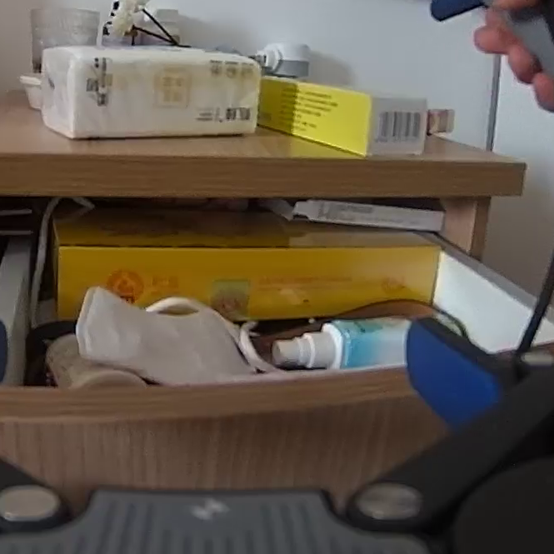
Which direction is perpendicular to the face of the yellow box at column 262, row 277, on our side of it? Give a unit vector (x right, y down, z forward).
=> (0.39, 0.31, -0.87)
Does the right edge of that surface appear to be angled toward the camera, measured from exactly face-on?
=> No.
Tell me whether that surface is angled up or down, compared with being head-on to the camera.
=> Down.
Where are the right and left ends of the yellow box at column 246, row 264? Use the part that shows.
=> column 438, row 276 and column 54, row 245
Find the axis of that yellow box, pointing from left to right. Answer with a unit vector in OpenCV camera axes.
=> (0.94, 0.07, 0.34)
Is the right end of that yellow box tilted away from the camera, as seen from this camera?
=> Yes.
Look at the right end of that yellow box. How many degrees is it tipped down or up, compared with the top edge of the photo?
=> 5° down.
